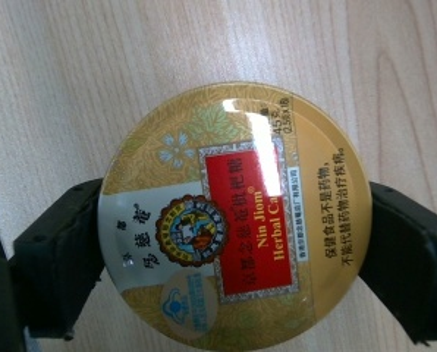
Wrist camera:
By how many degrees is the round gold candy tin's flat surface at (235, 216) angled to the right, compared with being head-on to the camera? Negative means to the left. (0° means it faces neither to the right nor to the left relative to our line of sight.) 7
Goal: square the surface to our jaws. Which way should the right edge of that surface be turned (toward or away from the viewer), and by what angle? 0°
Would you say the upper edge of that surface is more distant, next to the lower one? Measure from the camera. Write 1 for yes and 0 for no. 0
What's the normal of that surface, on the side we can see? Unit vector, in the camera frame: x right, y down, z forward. [0.07, 0.13, -0.99]
